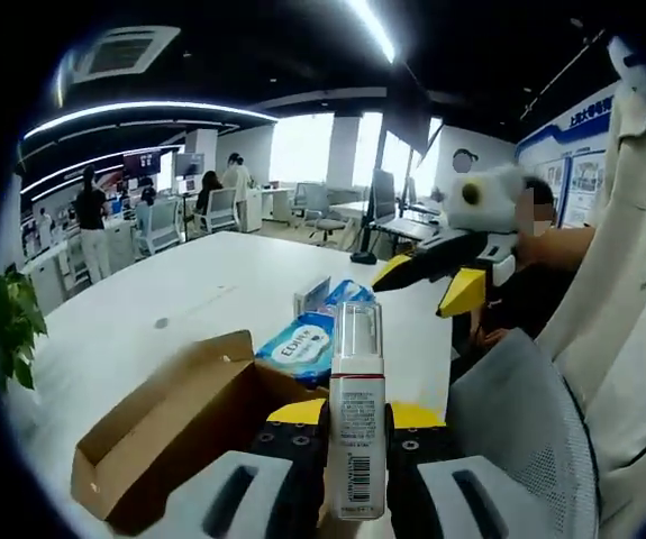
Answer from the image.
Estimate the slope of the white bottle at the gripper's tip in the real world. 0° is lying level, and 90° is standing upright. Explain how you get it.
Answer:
Ends: lower (x=356, y=519); upper (x=360, y=302)
Axis, upper to lower (right, down, forward): [-0.09, 0.82, -0.56]
Up: [0.05, -0.92, -0.38]
Result: 33 degrees
